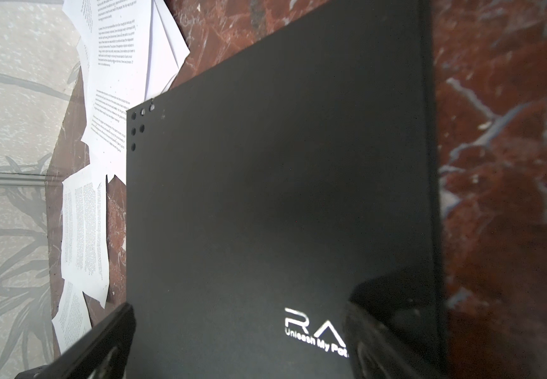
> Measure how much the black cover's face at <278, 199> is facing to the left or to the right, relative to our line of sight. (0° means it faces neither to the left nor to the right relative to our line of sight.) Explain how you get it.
Normal (right, down, forward): (-0.49, -0.03, -0.87)
Result: 28 deg left
